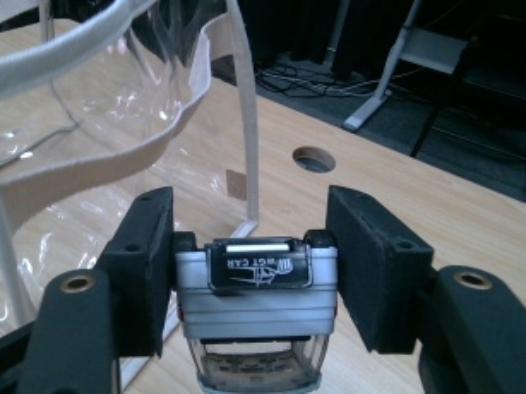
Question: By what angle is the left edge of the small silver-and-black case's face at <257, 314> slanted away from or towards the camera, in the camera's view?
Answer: towards the camera by 4 degrees

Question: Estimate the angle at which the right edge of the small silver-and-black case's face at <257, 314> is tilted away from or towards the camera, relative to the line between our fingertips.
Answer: towards the camera by 2 degrees

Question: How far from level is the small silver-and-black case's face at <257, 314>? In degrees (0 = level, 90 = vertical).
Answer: 56 degrees

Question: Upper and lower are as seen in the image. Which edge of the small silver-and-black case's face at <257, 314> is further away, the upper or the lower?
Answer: the lower edge

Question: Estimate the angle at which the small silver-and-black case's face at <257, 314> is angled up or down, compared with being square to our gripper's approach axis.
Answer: up by 10 degrees

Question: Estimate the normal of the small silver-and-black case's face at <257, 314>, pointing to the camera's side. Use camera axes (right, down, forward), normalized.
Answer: [0.08, 0.16, -0.98]

